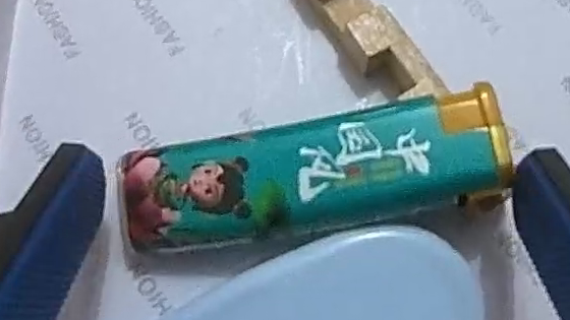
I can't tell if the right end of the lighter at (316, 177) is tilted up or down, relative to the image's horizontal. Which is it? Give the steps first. Ends: right (508, 133); left (121, 208)
Result: up
